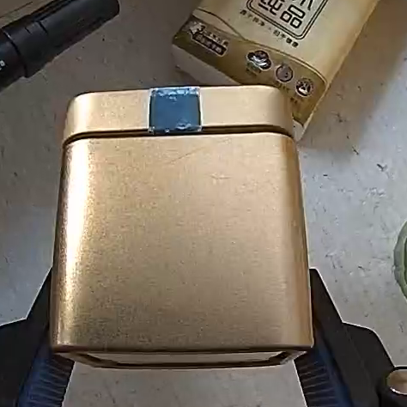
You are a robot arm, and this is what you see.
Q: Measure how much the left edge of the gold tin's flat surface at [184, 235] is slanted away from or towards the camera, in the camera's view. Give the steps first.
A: Normal (right, down, forward): [-0.06, -0.33, -0.94]
Result: 6° away.
